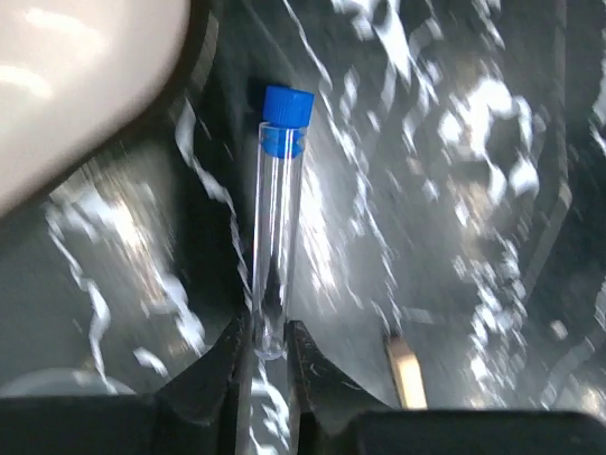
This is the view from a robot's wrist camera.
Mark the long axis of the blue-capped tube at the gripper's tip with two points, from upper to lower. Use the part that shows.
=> (286, 87) and (267, 357)
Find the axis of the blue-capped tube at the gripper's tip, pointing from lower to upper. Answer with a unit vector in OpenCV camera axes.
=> [0.09, -0.91, -0.41]
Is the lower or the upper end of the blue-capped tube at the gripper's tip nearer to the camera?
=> Upper
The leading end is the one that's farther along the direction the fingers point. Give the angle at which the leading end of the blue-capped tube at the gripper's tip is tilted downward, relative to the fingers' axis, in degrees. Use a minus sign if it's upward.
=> -71
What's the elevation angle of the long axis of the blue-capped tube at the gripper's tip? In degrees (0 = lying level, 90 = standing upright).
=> 6°
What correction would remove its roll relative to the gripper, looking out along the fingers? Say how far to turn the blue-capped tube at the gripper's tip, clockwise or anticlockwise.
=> Turn it anticlockwise by 3°
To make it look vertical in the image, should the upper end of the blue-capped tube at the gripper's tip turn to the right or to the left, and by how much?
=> Turn it left by 4°
